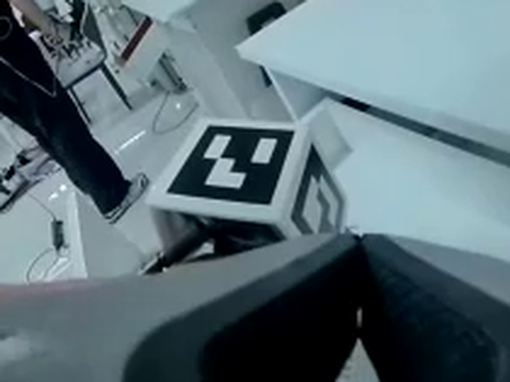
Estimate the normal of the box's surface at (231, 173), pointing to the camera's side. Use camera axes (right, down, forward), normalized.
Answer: x=-0.20, y=-0.60, z=-0.78
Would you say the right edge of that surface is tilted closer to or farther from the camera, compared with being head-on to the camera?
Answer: closer to the camera
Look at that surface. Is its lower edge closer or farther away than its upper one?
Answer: closer
